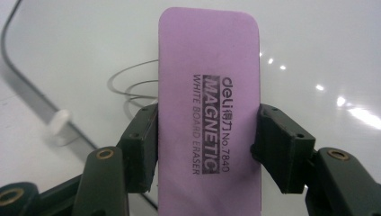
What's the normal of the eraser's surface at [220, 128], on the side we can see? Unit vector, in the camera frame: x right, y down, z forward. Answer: x=0.11, y=-0.04, z=-0.99
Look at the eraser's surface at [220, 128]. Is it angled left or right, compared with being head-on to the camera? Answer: right
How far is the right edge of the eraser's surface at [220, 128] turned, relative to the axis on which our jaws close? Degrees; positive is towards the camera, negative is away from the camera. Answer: -6
